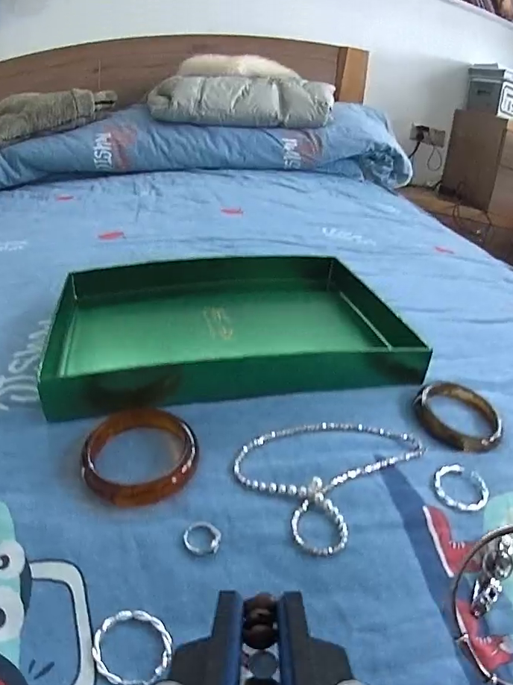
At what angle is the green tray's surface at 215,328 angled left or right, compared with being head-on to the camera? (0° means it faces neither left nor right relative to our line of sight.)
right by 1 deg
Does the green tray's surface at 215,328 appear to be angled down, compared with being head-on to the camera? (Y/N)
N
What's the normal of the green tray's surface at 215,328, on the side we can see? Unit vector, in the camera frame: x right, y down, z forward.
x=0.06, y=-0.86, z=-0.50
